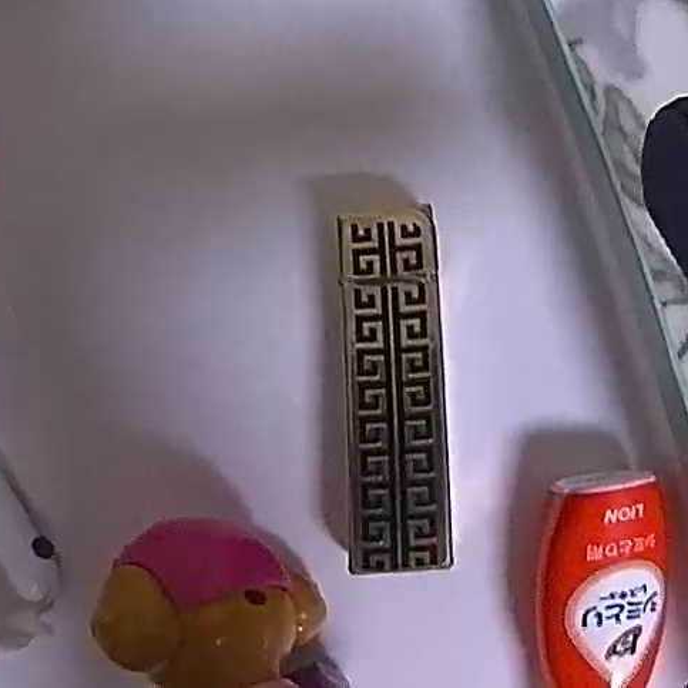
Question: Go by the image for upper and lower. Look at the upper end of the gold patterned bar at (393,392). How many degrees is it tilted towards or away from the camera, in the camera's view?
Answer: 0 deg

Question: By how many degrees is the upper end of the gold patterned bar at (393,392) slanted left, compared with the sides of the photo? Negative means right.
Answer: 4

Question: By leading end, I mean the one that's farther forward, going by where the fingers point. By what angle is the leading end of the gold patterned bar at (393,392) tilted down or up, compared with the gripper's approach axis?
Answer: 39 deg up

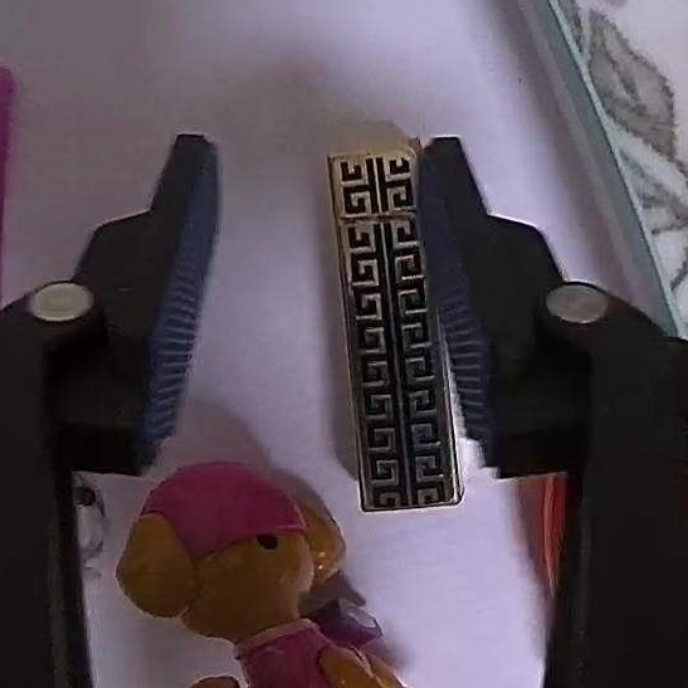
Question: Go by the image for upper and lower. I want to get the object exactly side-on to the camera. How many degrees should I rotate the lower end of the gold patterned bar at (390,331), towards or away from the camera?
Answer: turn it 2 deg towards the camera

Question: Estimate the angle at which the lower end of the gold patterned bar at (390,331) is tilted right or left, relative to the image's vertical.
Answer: 7 deg right

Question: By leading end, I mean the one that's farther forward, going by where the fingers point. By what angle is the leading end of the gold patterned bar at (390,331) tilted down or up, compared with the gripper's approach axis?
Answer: 48 deg up

